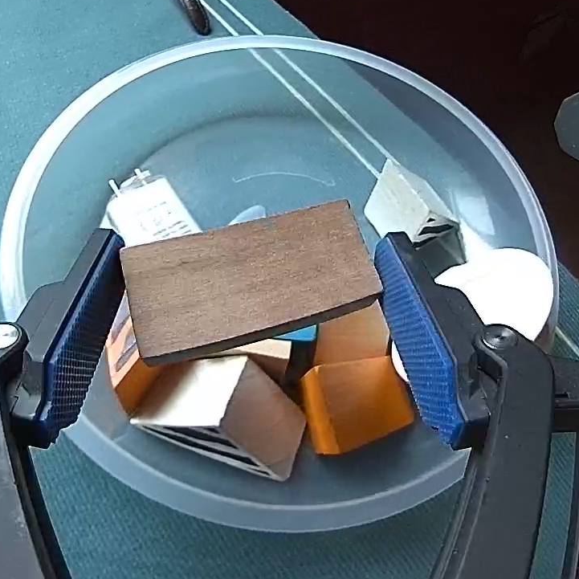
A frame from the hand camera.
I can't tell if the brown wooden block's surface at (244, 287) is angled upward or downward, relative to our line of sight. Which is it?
upward
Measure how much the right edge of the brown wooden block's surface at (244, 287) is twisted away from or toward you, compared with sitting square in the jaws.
away from me by 3°
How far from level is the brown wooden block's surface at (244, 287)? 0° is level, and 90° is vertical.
5°
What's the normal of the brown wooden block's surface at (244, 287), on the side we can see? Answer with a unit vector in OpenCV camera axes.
(0.15, -0.32, -0.94)
